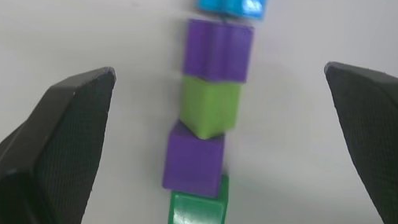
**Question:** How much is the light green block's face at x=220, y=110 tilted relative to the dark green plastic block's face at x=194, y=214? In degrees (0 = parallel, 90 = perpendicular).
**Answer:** 44°.

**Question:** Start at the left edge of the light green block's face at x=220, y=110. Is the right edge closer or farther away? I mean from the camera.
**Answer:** Farther away.

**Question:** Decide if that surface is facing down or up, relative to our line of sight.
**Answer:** Down.

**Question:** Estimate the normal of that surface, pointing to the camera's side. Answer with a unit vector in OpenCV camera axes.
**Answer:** [0.59, 0.38, -0.72]

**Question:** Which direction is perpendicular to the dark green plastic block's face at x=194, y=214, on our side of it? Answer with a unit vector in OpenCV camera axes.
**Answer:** [-0.11, 0.27, -0.96]

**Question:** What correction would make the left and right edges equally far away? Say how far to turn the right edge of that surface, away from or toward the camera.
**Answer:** Turn it 8° away from the camera.

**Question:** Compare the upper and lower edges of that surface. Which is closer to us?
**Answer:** The upper edge.

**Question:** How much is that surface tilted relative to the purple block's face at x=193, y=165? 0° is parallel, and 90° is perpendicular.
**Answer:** 2°.

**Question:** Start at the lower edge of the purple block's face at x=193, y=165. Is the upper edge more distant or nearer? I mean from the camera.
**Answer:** Nearer.

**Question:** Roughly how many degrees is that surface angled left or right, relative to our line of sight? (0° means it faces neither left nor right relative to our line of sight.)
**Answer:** 6° left.

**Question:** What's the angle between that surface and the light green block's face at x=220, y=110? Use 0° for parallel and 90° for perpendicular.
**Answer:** 42°.

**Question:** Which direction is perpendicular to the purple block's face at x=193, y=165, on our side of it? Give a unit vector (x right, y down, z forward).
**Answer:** [-0.08, 0.25, -0.97]

